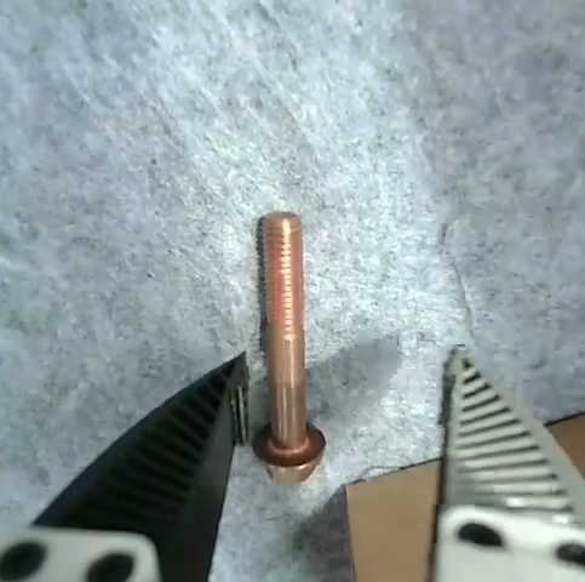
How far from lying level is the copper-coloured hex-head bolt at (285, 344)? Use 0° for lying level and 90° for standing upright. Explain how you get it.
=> Ends: upper (280, 212); lower (289, 483)
Axis, lower to upper (right, down, forward): [-0.03, -0.91, -0.41]
Up: [-0.01, 0.43, -0.90]
Result: 2°
